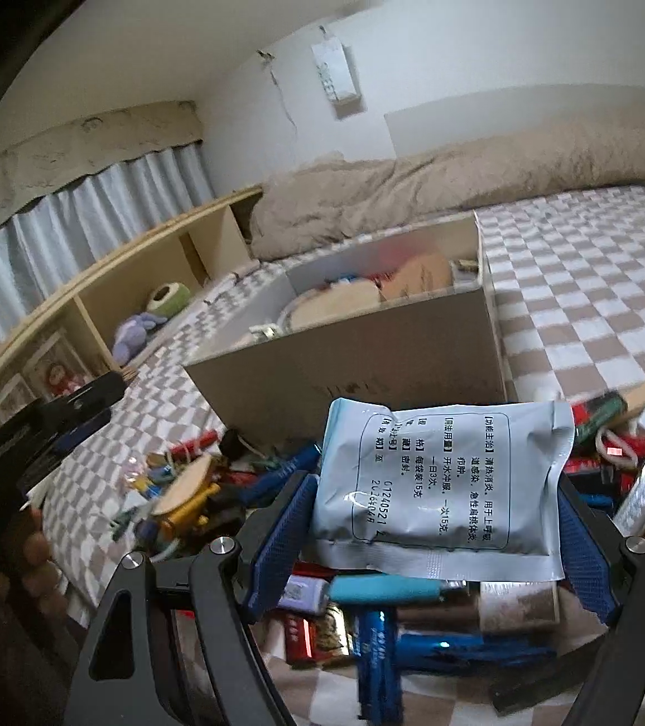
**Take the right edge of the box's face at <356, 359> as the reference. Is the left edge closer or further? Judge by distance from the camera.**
further

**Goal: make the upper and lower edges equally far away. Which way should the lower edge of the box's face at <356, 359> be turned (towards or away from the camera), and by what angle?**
turn it 36° towards the camera

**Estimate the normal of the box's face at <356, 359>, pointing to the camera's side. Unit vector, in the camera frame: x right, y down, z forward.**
(-0.35, 0.57, -0.74)

